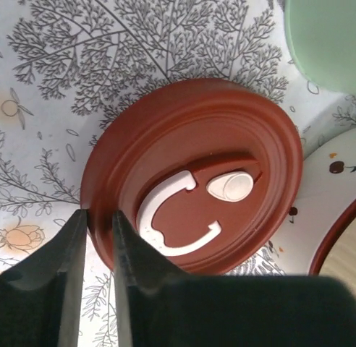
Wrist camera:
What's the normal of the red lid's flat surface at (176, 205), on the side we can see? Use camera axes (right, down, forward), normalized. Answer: (0.44, 0.46, -0.77)
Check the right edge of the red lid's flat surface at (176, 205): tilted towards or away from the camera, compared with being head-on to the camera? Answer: away
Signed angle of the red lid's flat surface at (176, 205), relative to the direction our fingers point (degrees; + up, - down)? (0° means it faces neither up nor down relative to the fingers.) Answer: 21
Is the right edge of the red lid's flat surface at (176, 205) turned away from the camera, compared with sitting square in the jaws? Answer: yes
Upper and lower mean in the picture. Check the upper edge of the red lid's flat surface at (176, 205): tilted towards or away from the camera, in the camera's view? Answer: towards
